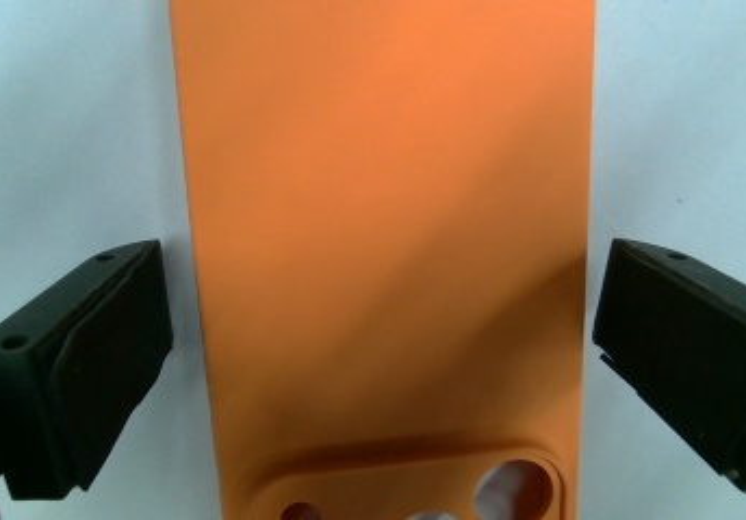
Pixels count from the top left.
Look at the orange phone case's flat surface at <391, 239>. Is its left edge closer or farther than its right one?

closer

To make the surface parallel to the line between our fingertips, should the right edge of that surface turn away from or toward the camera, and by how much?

turn it toward the camera by 6°

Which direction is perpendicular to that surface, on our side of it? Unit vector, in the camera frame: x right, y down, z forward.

(0.14, 0.15, -0.98)

